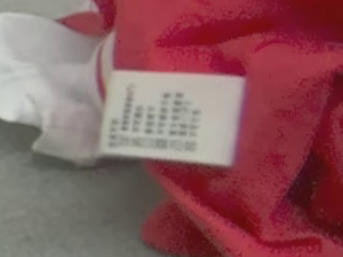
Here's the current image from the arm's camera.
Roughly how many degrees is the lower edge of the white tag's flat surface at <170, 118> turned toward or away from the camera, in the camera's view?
toward by 10°
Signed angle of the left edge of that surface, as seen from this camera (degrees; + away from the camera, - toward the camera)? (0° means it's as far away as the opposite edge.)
0
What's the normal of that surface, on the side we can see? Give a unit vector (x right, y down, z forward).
(0.01, -0.16, -0.99)
